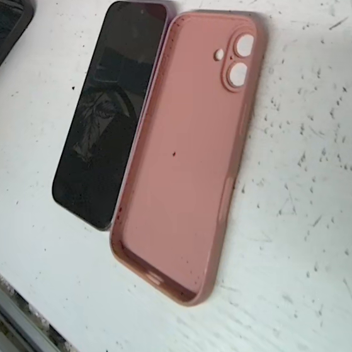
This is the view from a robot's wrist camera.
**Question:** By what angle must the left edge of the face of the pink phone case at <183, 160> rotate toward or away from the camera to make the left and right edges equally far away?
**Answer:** Turn it toward the camera by 37 degrees

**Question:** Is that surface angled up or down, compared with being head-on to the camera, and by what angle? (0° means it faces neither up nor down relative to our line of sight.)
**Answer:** Up by 10 degrees

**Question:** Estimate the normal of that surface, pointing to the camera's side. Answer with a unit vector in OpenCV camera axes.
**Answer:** [-0.61, -0.12, -0.79]

